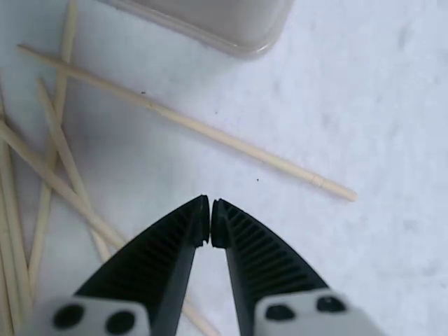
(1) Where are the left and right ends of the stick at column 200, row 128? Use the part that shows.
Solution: column 17, row 46 and column 357, row 197
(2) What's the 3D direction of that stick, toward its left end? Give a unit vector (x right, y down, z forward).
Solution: x=-0.91, y=-0.41, z=0.04
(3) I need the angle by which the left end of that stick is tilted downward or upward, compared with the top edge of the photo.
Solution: 24° up
